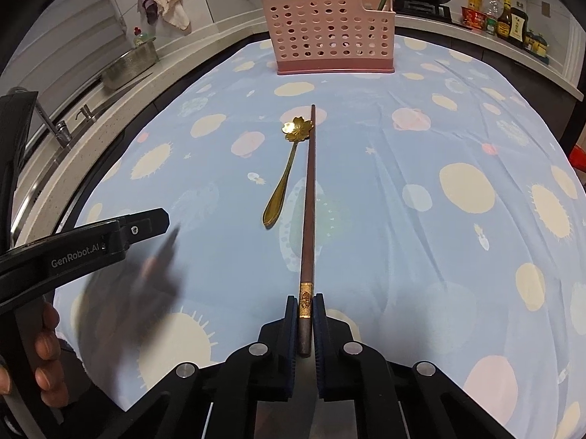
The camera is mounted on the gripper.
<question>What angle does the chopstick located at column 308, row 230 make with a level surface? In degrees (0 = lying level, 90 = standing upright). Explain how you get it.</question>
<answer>Ends: upper column 313, row 104; lower column 303, row 357
Axis, lower to upper (right, down, forward): x=0.07, y=-0.81, z=0.59
Up: x=-0.19, y=-0.56, z=-0.81
Result: 2 degrees</answer>
